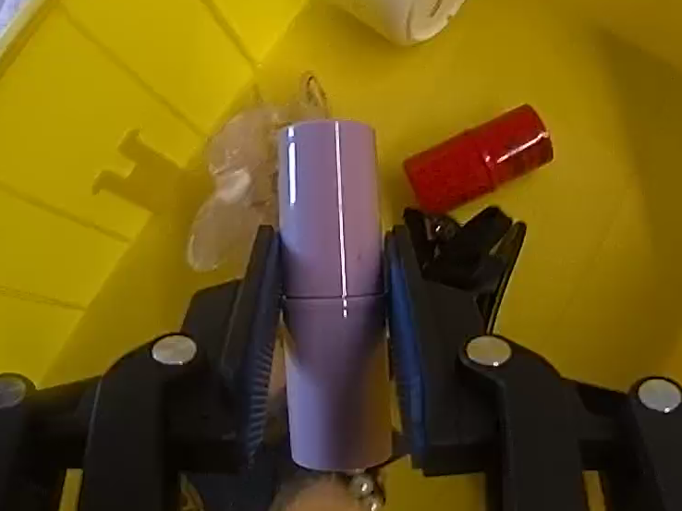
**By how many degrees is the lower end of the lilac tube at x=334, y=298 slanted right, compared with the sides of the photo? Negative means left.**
3

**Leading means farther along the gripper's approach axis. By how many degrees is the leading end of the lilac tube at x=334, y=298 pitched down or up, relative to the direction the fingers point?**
up by 62 degrees

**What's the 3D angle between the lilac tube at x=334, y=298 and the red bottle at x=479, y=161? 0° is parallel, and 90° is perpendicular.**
70 degrees

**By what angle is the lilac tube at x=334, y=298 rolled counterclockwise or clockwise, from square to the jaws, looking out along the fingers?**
counterclockwise by 3 degrees

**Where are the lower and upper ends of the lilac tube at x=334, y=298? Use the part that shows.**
x=343, y=474 and x=325, y=119

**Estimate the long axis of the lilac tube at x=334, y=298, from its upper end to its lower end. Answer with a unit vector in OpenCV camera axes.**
(0.05, 1.00, 0.05)

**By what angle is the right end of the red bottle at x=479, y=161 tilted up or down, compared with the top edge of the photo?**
up by 25 degrees

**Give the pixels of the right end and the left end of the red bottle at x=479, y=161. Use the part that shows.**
x=546, y=128 and x=410, y=192

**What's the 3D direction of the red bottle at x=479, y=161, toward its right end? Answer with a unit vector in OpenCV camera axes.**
(0.91, -0.38, -0.15)

